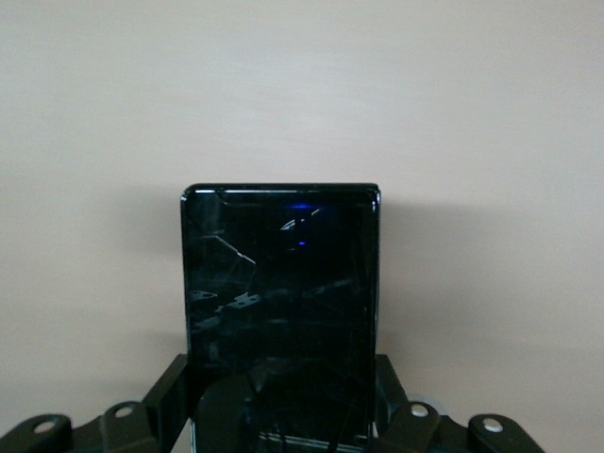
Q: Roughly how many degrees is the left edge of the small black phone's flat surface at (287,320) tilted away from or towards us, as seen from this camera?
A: Away from us by 7 deg.
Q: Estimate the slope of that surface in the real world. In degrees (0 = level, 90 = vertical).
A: 6 deg.
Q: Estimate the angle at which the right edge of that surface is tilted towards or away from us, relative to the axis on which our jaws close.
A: Towards us by 4 deg.
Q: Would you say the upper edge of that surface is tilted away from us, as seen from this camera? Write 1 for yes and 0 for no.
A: 0
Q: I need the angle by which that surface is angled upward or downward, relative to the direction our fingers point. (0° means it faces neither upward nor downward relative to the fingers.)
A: 0 deg.
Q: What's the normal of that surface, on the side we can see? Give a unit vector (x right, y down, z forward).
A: (-0.08, 0.08, -0.99)
